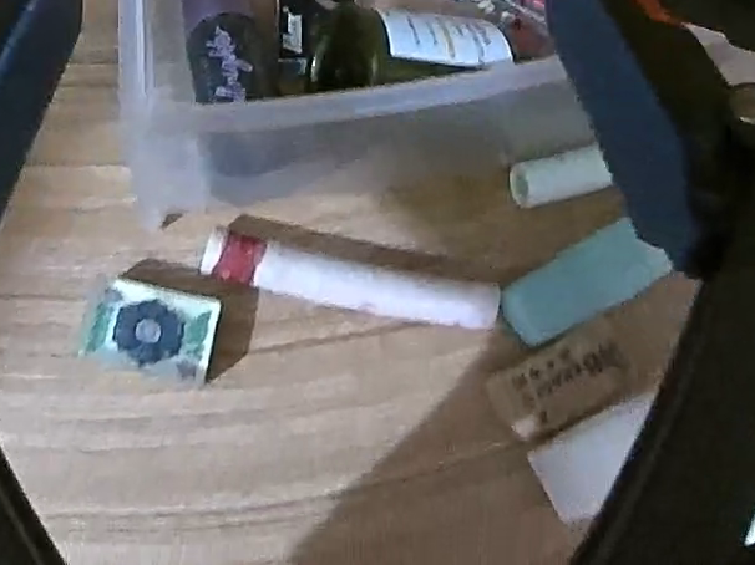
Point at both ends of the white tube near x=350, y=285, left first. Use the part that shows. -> x=204, y=248 and x=498, y=311
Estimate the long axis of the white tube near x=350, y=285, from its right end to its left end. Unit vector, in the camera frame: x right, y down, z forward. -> (-0.96, -0.23, -0.14)
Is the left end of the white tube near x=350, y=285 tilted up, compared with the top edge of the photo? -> yes
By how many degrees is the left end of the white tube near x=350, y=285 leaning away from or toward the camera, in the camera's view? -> 7 degrees toward
